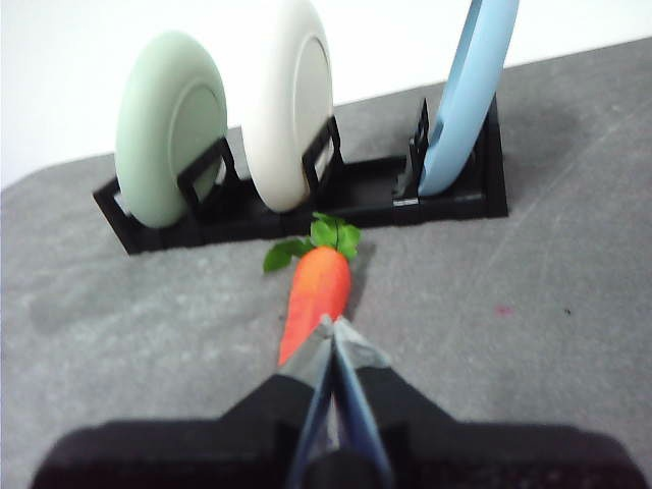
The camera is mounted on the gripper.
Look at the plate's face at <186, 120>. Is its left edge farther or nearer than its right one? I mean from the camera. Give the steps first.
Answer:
Normal (right, down, forward): [0.96, 0.22, -0.17]
Result: nearer
